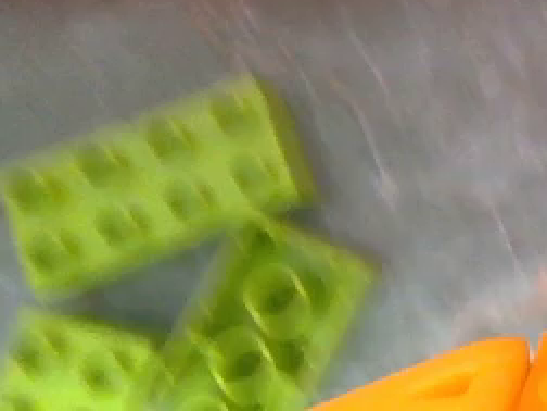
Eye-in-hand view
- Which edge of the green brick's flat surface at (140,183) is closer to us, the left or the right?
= Right.
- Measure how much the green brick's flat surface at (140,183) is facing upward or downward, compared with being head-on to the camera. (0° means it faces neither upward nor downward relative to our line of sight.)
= Up by 6°.
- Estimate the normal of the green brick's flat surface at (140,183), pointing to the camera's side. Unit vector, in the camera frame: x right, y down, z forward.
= x=-0.34, y=-0.07, z=-0.94
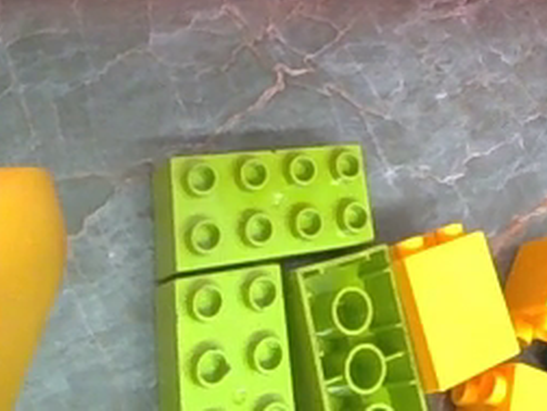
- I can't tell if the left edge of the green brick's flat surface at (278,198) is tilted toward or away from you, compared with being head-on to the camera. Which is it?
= Toward.
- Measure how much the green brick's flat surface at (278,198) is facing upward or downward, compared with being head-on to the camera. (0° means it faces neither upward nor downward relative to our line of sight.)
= Up by 13°.
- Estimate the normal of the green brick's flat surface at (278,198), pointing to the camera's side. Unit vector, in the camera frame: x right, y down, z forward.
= x=0.38, y=-0.20, z=-0.90
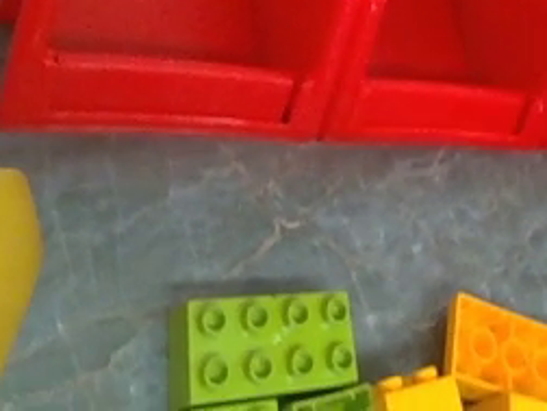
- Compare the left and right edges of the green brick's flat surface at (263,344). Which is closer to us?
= Left.
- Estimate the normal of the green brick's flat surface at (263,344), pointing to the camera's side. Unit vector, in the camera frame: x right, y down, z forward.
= x=0.42, y=-0.33, z=-0.85
